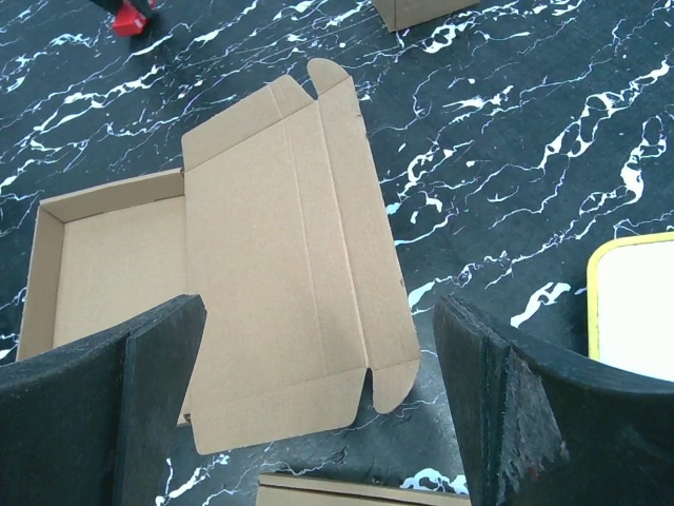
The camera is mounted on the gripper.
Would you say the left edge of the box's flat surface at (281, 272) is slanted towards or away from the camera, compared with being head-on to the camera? away from the camera
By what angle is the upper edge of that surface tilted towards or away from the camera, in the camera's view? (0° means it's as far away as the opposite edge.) away from the camera by 19 deg
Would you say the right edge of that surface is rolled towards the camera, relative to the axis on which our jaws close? yep
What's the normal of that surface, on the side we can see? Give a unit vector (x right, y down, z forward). [-0.43, -0.31, -0.85]
